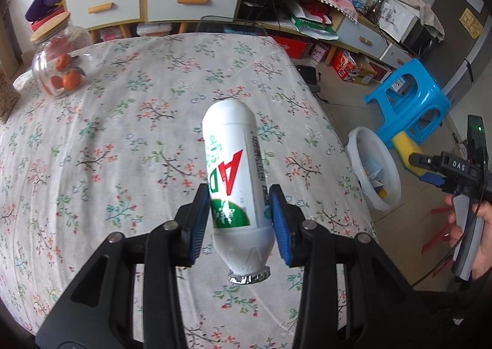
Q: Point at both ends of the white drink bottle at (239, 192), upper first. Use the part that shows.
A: (226, 99) and (252, 283)
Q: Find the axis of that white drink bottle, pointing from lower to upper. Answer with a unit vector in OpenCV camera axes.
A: [-0.15, -0.98, 0.17]
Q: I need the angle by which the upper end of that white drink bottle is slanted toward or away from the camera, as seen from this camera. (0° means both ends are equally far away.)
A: 6 degrees away
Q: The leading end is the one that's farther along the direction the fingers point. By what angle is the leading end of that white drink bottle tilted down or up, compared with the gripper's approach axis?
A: 55 degrees up
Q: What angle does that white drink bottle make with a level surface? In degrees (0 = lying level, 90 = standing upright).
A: 9 degrees
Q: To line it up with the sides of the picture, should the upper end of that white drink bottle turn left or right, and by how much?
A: Turn it 8 degrees right
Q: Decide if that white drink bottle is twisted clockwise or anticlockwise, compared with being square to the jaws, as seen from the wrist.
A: Anticlockwise
